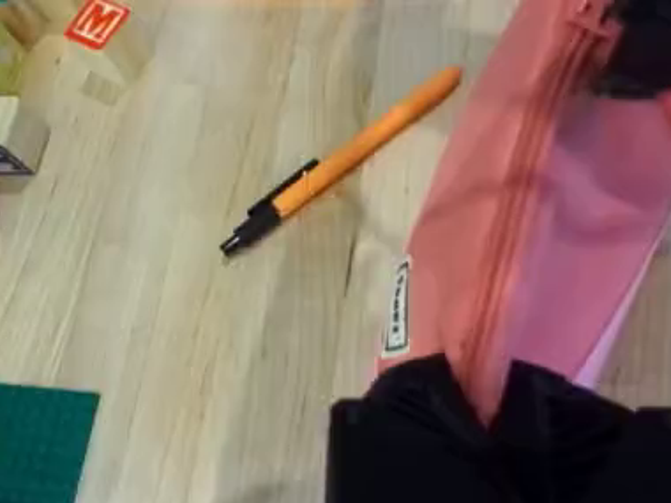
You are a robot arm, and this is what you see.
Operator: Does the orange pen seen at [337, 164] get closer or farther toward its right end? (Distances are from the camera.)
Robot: farther
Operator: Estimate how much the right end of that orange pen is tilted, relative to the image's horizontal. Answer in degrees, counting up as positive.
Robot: 36
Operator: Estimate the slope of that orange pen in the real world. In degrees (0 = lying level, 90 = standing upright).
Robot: 1 degree
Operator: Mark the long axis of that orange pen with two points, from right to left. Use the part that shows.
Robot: [463, 72] and [221, 249]
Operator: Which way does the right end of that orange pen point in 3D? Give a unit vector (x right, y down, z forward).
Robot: x=0.80, y=-0.59, z=0.13
